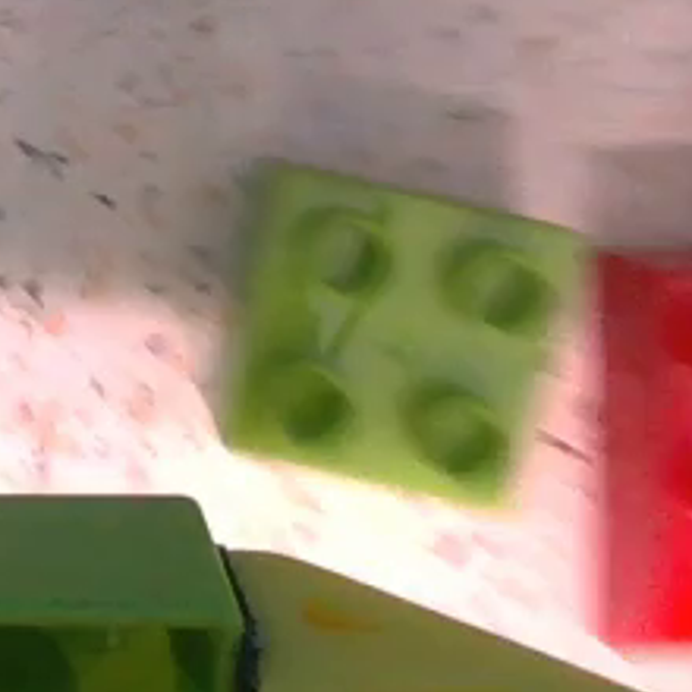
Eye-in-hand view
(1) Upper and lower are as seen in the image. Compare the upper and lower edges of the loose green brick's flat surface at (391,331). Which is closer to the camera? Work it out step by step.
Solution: Normal (right, down, forward): x=0.13, y=0.18, z=-0.97
Result: the upper edge
